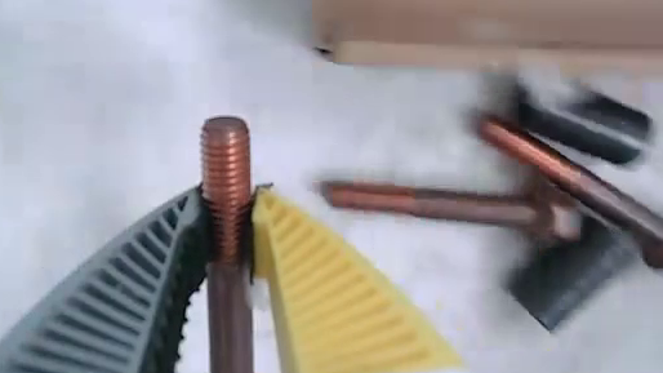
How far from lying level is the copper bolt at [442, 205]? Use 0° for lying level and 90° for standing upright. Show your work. Ends: right [580, 219]; left [322, 192]
Axis, left to right (right, down, forward): [0.99, 0.09, 0.14]
Up: [0.16, 0.21, -0.97]
Result: 2°
